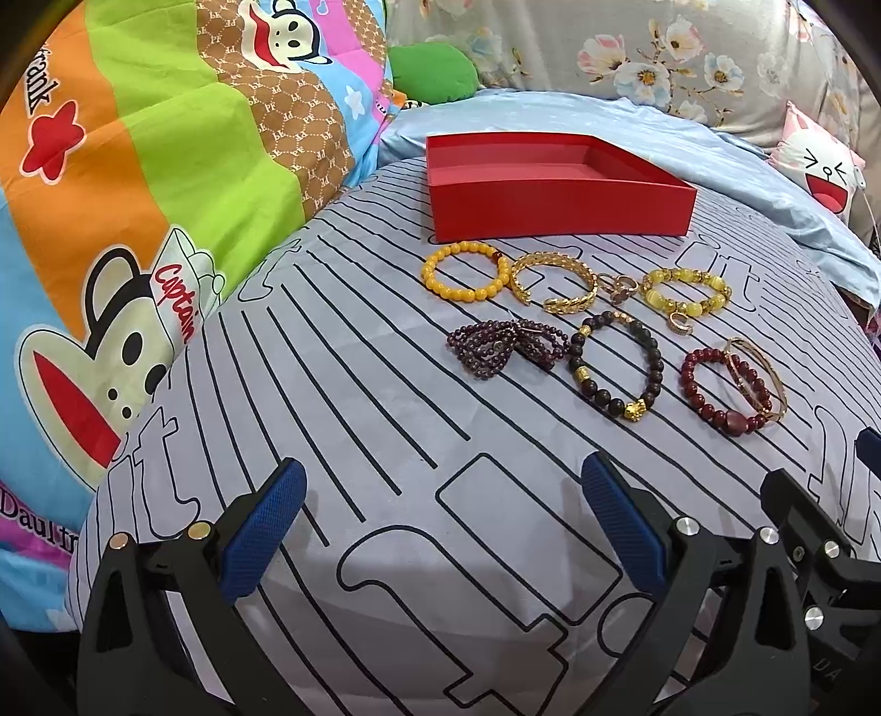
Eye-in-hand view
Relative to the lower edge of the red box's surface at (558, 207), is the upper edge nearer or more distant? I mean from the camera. Nearer.
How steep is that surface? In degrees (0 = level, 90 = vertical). 90 degrees.
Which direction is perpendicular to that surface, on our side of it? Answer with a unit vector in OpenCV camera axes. x=0.06, y=0.73, z=-0.68
